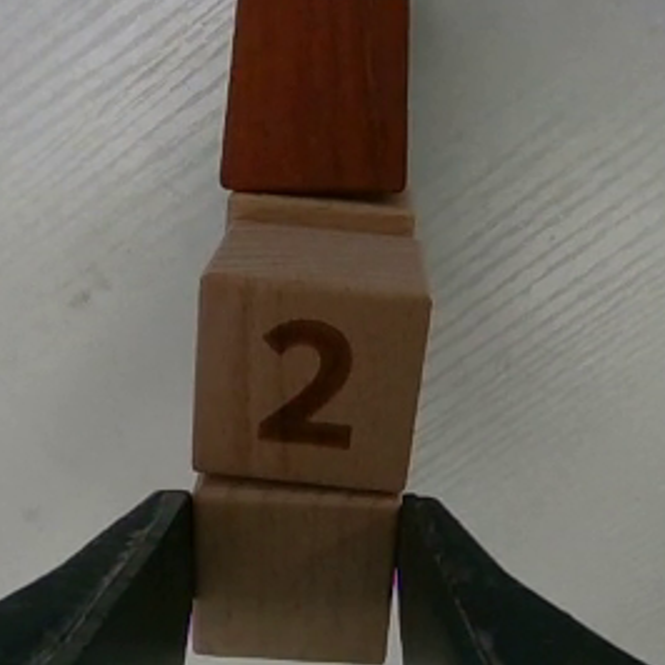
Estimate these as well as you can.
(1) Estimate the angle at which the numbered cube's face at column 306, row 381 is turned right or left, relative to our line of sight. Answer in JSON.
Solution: {"direction": "left", "degrees": 1}
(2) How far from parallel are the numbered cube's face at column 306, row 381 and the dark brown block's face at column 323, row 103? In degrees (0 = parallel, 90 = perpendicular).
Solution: 45°
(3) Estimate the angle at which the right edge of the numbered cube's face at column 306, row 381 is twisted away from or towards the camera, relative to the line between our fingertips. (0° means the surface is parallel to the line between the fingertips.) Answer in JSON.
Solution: {"direction": "away", "degrees": 1}
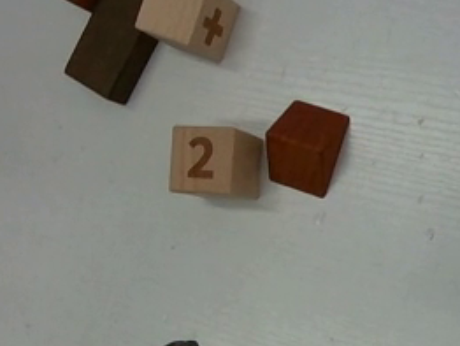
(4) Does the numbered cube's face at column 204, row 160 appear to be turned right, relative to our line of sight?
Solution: no
